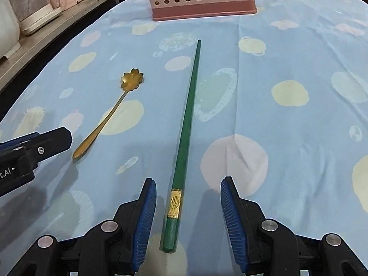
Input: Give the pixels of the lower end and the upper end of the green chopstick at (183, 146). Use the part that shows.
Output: (168, 253) and (199, 39)
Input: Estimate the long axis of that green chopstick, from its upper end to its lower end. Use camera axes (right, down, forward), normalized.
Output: [-0.12, 0.77, -0.63]
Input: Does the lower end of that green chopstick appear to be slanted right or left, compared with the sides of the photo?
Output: left
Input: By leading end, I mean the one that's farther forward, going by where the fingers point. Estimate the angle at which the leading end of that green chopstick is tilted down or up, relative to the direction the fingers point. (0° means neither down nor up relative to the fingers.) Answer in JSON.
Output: {"direction": "up", "degrees": 34}
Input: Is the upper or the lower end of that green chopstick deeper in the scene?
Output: the upper end
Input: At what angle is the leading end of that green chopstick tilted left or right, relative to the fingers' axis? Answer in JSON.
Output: {"direction": "right", "degrees": 7}
